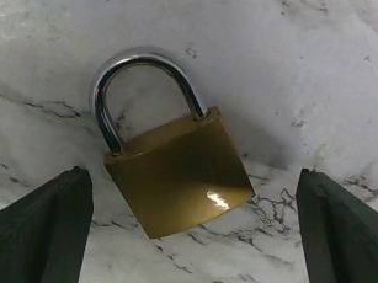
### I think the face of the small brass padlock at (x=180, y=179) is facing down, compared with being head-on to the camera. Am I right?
Yes.

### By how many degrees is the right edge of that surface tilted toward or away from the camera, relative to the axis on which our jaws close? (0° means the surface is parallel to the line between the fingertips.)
7° away from the camera.

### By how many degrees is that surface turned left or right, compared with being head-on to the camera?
4° right.

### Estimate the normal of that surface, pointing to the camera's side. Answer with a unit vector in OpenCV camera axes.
(0.08, 0.46, -0.89)

